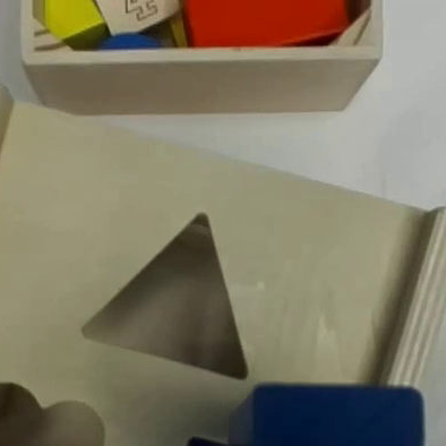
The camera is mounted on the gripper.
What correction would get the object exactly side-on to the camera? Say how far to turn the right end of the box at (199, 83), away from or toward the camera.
turn it 4° toward the camera
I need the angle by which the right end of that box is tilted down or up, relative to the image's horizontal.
1° up
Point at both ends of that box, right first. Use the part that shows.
(379, 80) and (23, 86)
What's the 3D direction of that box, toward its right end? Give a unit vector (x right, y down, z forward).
x=1.00, y=-0.01, z=0.10
